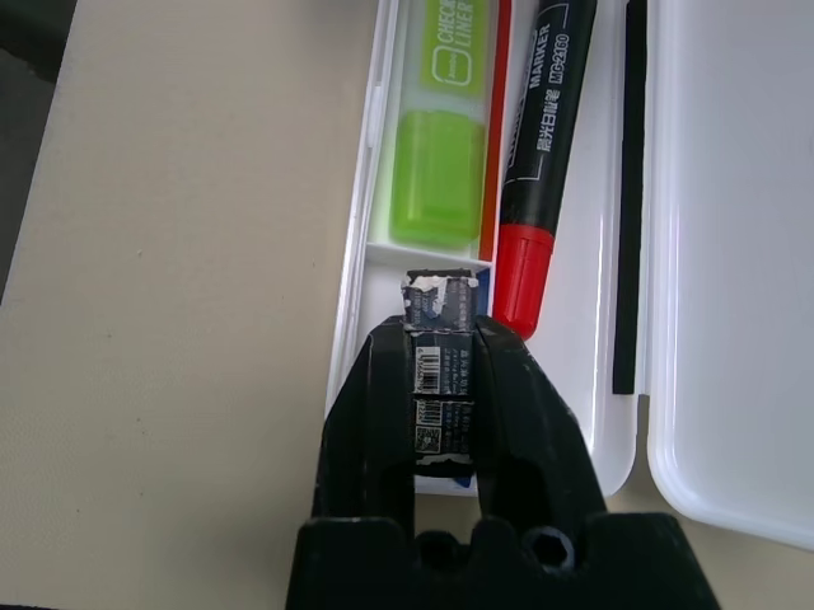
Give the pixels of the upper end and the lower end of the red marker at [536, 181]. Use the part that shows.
[563, 0] and [512, 336]
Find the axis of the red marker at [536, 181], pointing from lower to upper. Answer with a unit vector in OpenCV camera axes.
[0.19, -0.97, 0.16]
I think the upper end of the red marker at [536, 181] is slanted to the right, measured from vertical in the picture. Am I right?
yep
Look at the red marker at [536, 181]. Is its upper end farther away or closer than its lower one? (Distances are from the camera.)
farther away
